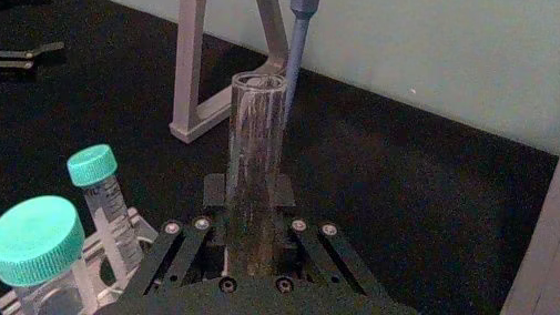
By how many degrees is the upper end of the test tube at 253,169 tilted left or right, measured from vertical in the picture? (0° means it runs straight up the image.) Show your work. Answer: Ends: upper 258,73; lower 247,276
Result: 3 degrees right
